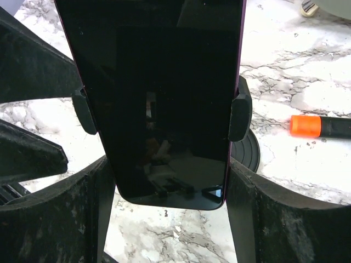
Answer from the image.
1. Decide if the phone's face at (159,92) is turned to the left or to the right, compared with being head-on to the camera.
left
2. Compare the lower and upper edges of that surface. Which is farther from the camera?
lower
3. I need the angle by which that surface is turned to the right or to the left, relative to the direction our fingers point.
left by 7°
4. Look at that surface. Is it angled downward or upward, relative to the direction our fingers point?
up
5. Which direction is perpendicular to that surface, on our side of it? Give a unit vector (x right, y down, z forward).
(-0.13, 0.58, -0.81)
